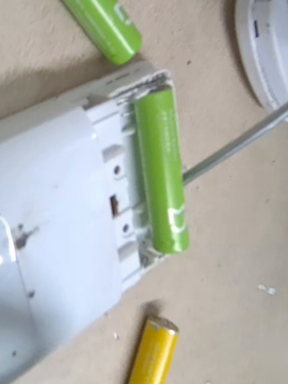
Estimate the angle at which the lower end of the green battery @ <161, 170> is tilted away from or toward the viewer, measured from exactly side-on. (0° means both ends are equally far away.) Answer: 19 deg away.
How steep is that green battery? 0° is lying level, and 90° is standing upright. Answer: 3 deg.
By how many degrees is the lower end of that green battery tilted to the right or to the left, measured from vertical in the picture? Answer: 7 deg right.
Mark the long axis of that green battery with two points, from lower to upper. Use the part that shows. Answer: <172, 254> and <151, 88>
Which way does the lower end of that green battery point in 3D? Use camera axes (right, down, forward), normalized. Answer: x=0.13, y=0.92, z=0.36
